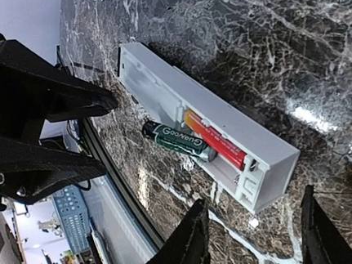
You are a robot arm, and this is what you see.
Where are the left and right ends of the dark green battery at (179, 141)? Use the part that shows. (143, 126) and (216, 156)
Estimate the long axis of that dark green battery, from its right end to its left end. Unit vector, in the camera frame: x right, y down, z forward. (-0.80, -0.31, 0.50)
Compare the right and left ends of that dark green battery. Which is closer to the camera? Right.
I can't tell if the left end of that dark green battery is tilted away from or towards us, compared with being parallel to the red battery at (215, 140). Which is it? Towards.
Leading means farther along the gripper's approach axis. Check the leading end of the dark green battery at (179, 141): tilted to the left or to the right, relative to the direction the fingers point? Left.
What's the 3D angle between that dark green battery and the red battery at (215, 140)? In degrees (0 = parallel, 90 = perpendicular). 21 deg.
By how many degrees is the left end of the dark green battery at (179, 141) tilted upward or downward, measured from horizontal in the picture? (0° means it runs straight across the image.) 22 deg up.
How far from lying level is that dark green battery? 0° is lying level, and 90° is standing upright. 22 deg.
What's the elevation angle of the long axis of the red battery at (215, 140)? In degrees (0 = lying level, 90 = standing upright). 1 deg.
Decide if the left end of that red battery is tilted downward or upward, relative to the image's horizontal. Up.
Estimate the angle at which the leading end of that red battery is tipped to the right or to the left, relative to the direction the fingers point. 46 deg left.
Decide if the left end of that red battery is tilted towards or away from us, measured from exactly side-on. Away.
